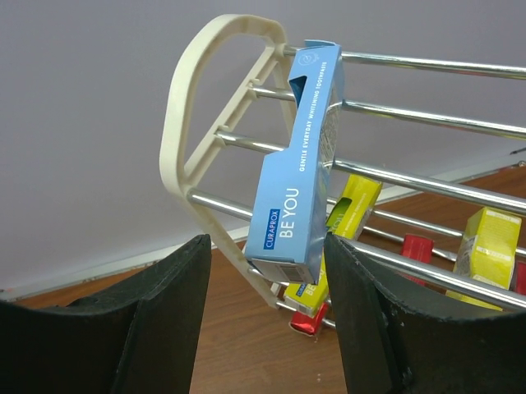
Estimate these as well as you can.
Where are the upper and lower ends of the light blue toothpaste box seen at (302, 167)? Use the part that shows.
(329, 42) and (277, 282)
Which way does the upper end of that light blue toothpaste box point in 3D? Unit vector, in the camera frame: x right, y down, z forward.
[0.23, -0.84, 0.49]
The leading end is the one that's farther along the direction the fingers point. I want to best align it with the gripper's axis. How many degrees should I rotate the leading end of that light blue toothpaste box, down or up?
Turn it 10° down.
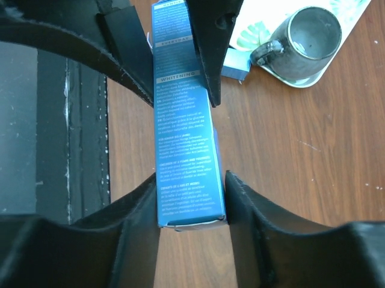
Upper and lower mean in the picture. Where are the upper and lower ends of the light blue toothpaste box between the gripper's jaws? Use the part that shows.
(167, 1) and (197, 229)
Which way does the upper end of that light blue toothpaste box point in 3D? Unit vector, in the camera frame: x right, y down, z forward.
[-0.13, -0.90, 0.41]
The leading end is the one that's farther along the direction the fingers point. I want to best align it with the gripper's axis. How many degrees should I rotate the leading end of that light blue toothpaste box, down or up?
Turn it 16° down.
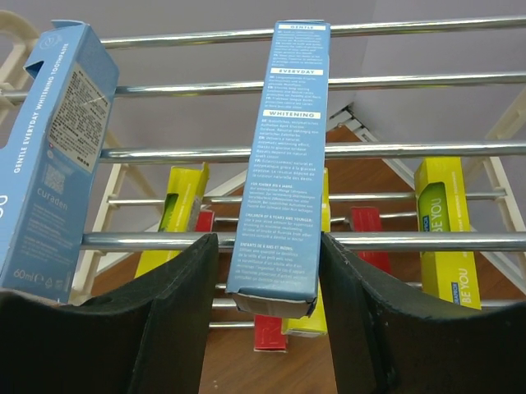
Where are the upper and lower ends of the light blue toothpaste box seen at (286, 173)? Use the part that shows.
(302, 20) and (271, 315)
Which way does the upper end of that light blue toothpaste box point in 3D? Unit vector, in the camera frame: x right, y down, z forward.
[0.12, -0.88, 0.45]
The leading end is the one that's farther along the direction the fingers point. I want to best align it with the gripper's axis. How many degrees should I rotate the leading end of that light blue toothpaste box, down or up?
Turn it 13° down.
